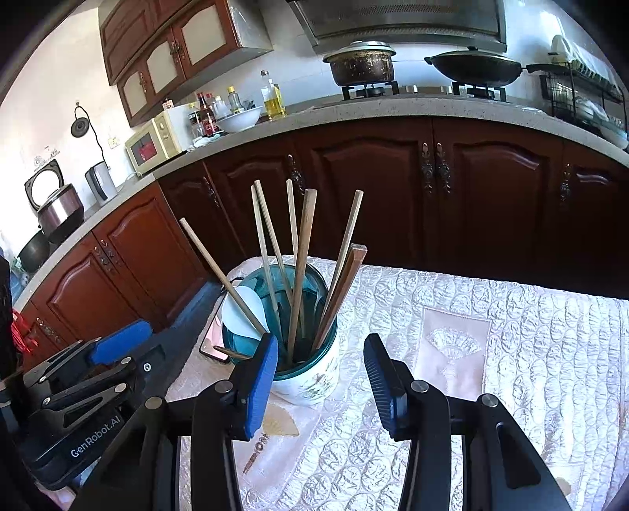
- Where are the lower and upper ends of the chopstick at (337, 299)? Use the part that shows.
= (312, 354) and (360, 244)
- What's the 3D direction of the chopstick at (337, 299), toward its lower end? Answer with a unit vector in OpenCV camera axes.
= (-0.23, 0.78, 0.58)
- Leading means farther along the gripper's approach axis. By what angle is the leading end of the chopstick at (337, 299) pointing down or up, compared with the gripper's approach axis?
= 62 deg down.
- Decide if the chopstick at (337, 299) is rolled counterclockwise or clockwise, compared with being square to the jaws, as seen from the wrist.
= Clockwise.
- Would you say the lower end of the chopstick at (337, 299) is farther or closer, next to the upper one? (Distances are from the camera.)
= Farther.
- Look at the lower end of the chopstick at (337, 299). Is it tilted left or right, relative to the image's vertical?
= Left.
